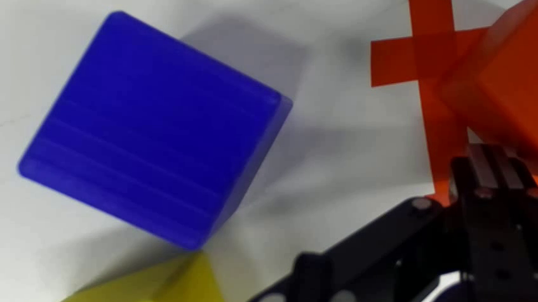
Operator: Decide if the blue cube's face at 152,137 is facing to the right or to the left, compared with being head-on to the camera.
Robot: left
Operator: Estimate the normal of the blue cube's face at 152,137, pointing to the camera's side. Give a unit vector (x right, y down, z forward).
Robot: (-0.13, 0.07, -0.99)
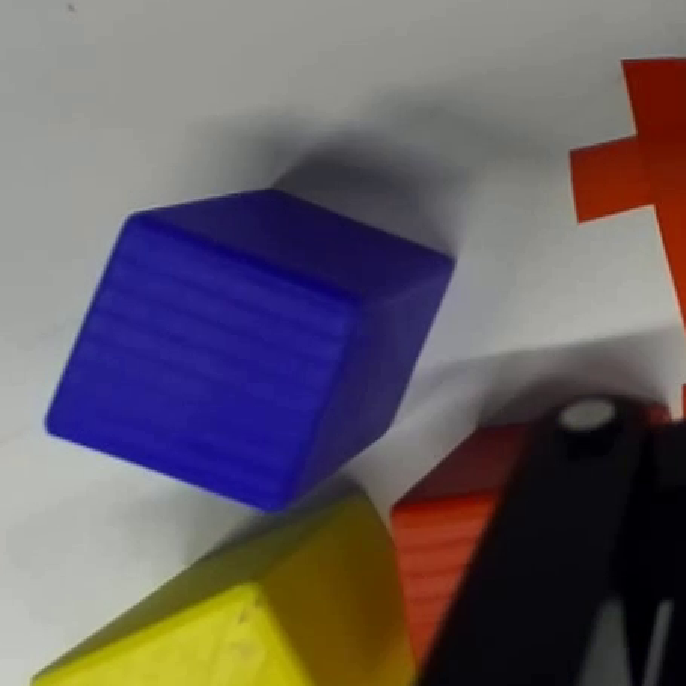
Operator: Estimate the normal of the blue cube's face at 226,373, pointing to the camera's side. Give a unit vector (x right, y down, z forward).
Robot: (-0.43, 0.23, -0.87)
